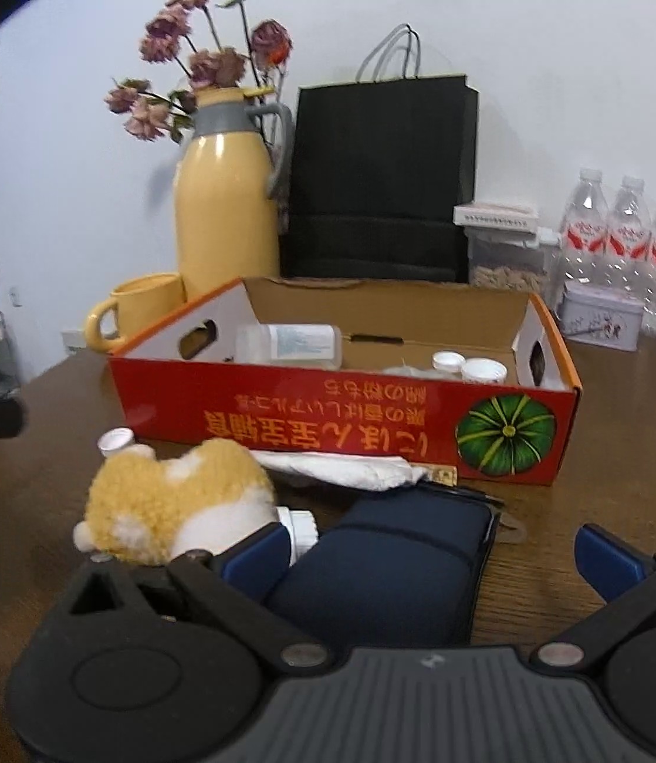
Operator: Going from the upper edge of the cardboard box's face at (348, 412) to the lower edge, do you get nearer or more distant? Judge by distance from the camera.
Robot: more distant
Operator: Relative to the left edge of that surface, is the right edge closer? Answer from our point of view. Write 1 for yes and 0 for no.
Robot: 1
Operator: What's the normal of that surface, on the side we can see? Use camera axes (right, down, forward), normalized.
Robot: x=-0.29, y=0.48, z=-0.83
